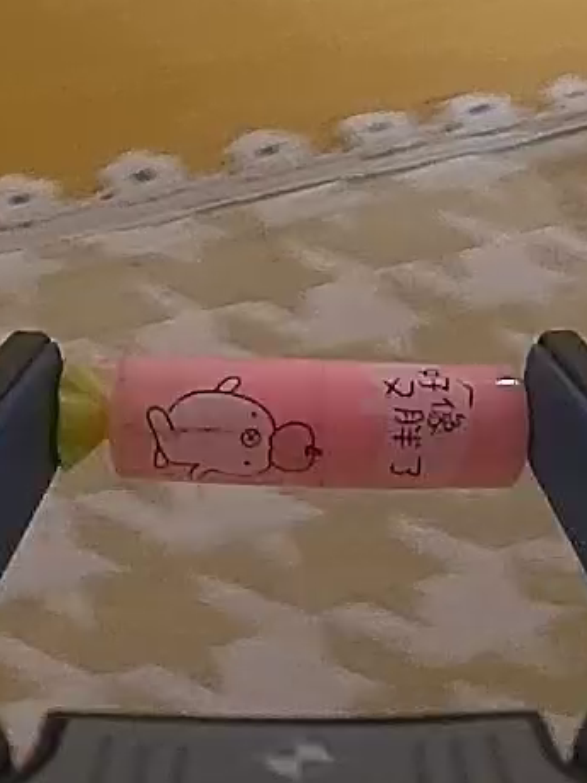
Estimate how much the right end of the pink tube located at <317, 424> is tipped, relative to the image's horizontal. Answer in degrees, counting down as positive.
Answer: 3
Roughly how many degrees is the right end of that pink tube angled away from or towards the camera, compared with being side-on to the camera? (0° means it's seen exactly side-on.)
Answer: towards the camera by 1°
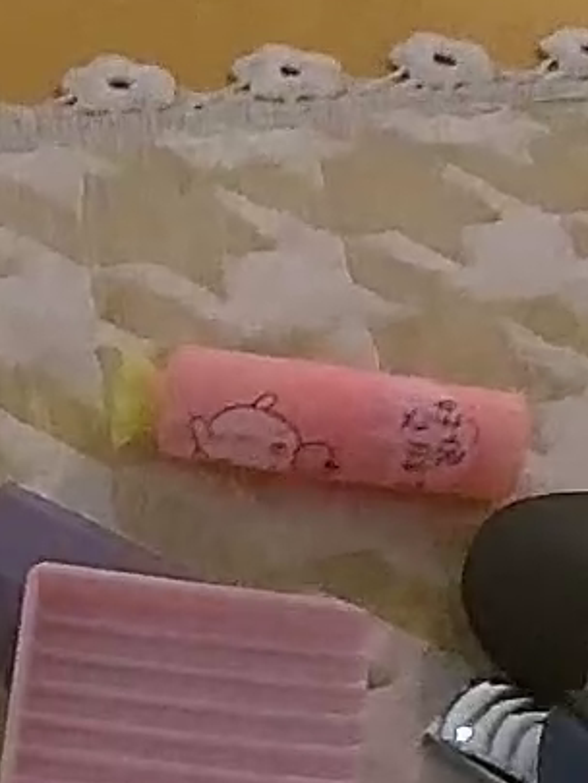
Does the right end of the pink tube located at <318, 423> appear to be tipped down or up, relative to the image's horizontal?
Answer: down
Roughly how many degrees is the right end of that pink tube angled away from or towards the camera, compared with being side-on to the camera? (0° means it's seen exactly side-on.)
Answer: away from the camera by 2°
